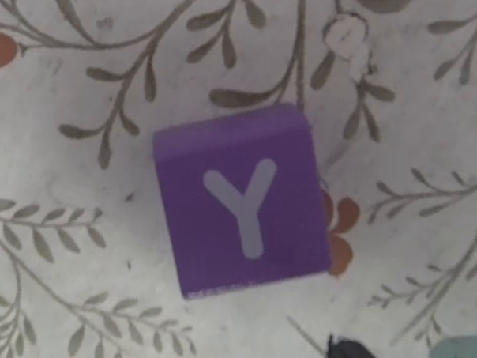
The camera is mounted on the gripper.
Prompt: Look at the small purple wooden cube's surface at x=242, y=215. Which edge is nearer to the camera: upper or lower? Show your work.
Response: Normal (right, down, forward): [0.14, 0.34, -0.93]
Result: The upper edge.

